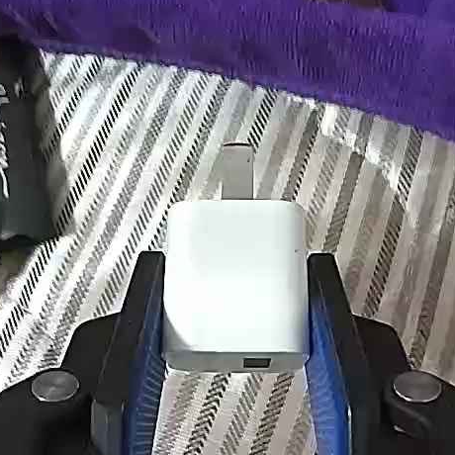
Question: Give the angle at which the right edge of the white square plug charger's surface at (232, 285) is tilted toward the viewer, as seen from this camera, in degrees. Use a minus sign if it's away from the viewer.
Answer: 1

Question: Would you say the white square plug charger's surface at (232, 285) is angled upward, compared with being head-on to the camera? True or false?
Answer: true

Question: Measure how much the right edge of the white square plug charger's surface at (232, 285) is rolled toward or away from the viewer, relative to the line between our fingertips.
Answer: toward by 1 deg

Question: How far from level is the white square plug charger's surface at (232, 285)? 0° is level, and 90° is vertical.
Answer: 5 deg

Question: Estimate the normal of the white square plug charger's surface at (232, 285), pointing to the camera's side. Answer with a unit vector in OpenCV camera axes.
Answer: (-0.03, -0.37, -0.93)

